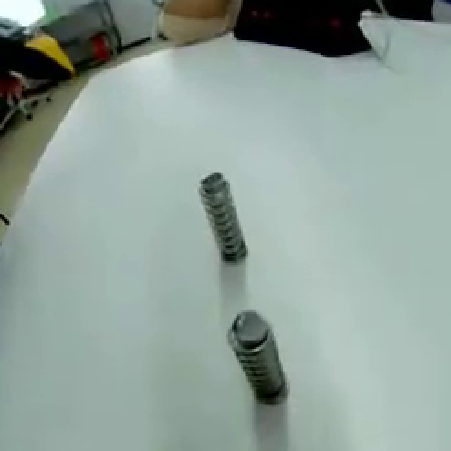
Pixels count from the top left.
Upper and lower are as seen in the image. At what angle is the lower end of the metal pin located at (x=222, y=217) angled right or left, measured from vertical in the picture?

Right by 18°

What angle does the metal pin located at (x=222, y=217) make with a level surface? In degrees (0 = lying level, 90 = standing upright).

89°

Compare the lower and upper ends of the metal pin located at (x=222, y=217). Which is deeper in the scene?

Lower

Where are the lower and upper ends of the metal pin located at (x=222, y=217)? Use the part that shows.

(x=236, y=260) and (x=209, y=174)

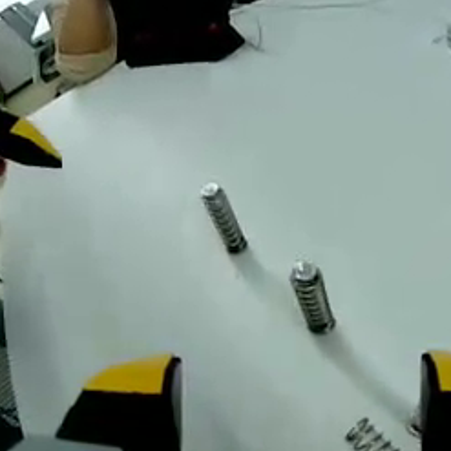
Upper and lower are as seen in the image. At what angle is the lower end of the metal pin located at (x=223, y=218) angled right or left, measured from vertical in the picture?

Right by 26°

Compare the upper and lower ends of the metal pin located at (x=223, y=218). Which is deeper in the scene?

Lower

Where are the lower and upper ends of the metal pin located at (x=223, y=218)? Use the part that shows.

(x=240, y=251) and (x=207, y=185)

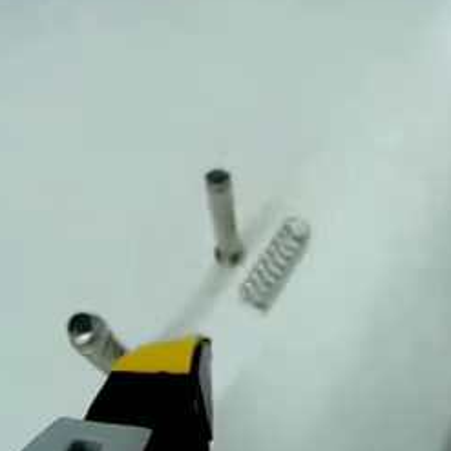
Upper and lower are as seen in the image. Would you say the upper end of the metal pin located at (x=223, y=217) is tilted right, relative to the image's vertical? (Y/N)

N

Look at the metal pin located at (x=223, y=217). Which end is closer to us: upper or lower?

Upper

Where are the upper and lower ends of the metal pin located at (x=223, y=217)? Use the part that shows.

(x=216, y=170) and (x=231, y=265)

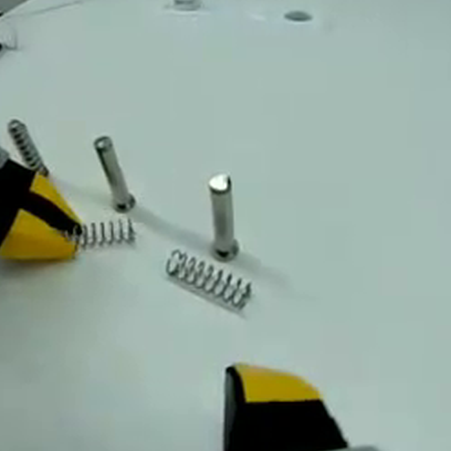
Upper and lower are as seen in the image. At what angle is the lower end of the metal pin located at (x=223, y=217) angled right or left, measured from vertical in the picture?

Right by 4°

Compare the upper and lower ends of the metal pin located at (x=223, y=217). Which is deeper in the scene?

Lower

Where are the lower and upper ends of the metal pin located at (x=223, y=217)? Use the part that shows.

(x=225, y=260) and (x=219, y=174)

